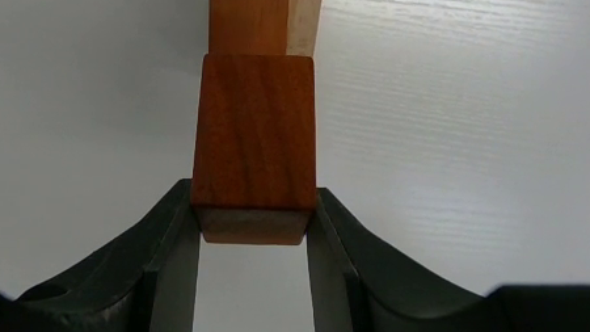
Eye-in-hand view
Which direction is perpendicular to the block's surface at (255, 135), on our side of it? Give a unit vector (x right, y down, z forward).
(0.12, -0.31, -0.94)
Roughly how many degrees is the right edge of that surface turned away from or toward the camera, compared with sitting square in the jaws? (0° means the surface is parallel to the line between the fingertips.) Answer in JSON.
{"direction": "away", "degrees": 3}
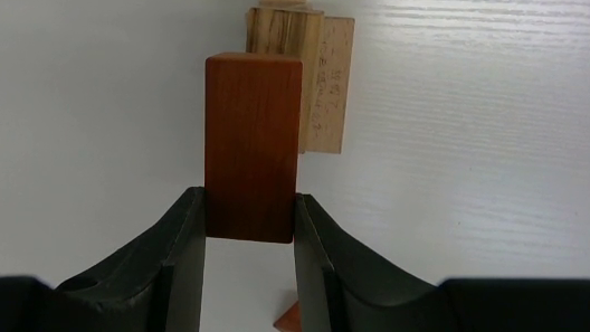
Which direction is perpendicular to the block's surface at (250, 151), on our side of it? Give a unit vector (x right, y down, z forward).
(-0.02, 0.30, -0.95)
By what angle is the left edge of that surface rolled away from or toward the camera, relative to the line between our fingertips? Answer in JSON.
{"direction": "away", "degrees": 6}
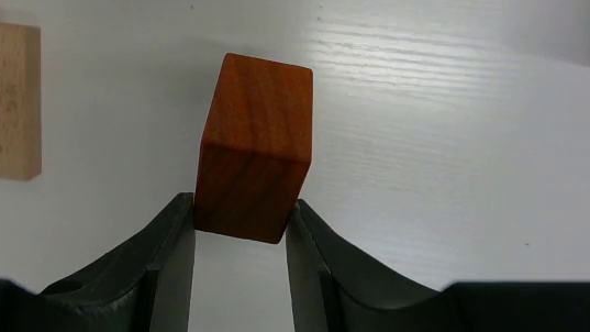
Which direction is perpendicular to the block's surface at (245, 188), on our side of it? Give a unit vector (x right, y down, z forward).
(0.02, 0.70, -0.71)
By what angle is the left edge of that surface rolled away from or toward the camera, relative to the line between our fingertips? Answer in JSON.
{"direction": "away", "degrees": 4}
